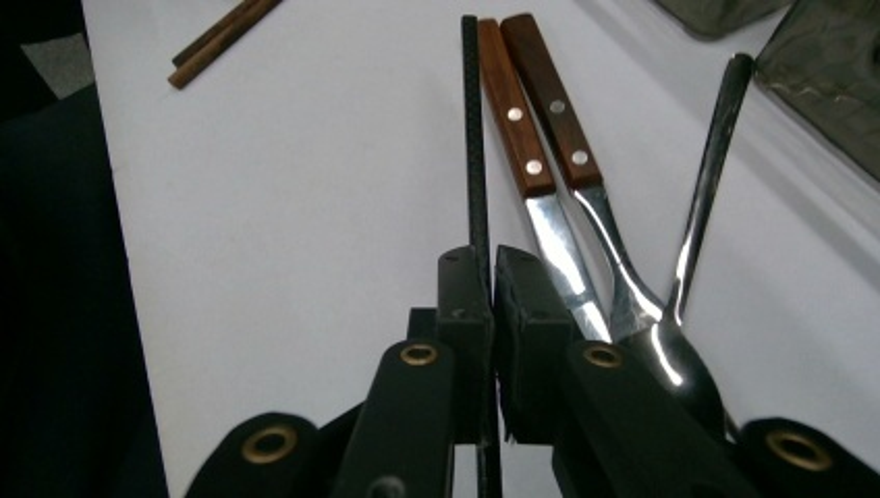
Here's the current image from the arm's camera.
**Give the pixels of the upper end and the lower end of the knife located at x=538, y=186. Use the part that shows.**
x=479, y=22 and x=593, y=345

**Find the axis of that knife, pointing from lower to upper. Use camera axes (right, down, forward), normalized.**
(-0.21, -0.90, 0.38)

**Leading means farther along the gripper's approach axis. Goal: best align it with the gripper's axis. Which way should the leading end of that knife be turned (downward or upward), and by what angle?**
Turn it 49 degrees down.

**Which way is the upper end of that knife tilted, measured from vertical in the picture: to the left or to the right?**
Left.

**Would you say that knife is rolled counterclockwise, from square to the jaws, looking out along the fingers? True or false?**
True.

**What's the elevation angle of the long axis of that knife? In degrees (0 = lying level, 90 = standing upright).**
5 degrees.

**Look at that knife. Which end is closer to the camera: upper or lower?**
Lower.

